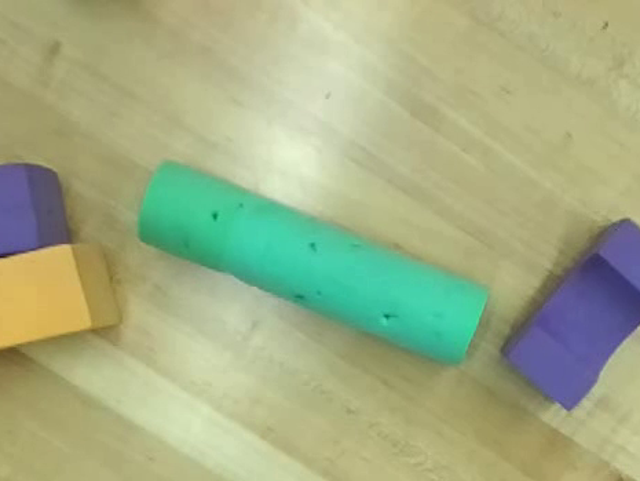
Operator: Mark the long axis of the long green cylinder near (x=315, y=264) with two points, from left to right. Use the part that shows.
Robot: (x=146, y=191) and (x=475, y=332)
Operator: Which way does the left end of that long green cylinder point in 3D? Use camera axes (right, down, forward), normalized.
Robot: x=-0.91, y=-0.37, z=0.17
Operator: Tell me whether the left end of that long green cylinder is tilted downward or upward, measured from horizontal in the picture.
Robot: upward
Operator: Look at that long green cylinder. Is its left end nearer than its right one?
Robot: nope
